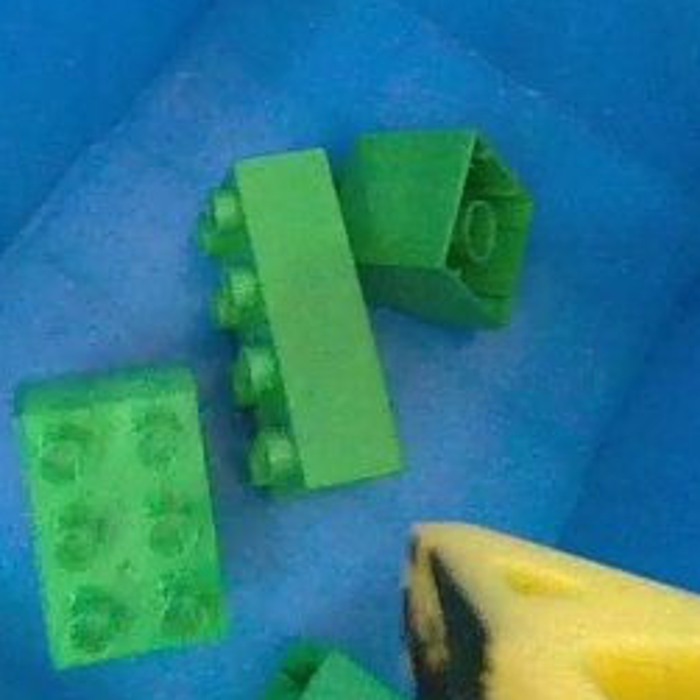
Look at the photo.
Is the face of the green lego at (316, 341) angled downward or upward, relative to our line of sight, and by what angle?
12° up
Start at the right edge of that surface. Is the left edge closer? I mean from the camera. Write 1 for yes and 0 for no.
1
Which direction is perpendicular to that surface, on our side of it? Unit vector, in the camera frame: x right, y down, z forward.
[0.28, -0.20, -0.94]
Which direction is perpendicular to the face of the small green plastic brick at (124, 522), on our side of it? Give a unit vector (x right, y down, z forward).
[0.40, -0.13, -0.91]
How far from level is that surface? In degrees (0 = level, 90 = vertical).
9°
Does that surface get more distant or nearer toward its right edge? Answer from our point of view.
more distant
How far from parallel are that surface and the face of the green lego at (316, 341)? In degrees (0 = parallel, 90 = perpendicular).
8°
